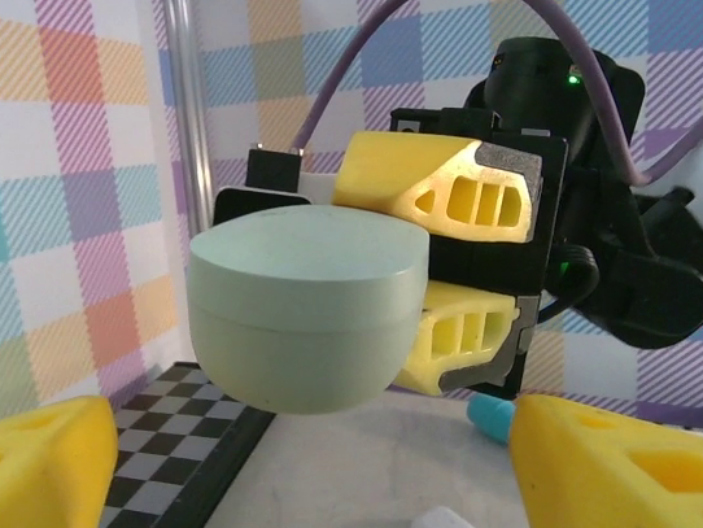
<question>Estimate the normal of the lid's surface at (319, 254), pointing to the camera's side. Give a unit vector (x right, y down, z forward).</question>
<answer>[0.06, -0.93, -0.35]</answer>
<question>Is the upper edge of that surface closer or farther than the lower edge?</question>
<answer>Farther.</answer>
